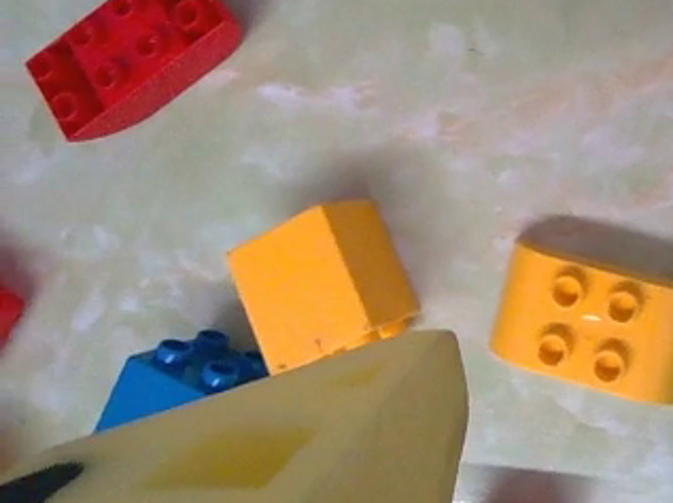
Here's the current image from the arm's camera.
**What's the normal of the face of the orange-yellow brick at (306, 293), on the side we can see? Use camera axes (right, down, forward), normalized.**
(-0.48, 0.06, -0.87)

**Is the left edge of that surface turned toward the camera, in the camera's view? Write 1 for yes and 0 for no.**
0

